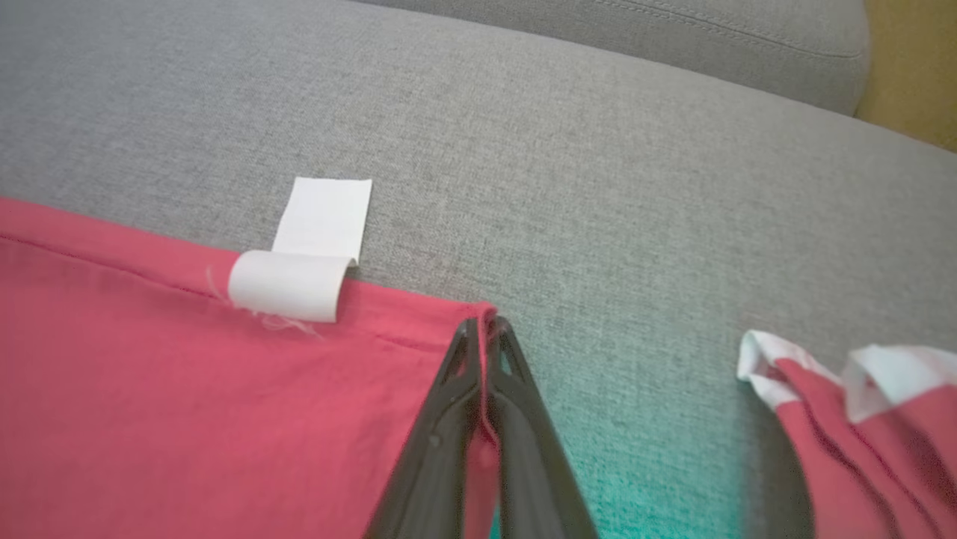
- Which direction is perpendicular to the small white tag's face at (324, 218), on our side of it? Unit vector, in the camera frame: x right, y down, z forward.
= x=0.08, y=-0.53, z=-0.84
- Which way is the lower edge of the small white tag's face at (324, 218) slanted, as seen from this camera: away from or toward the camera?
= Toward.
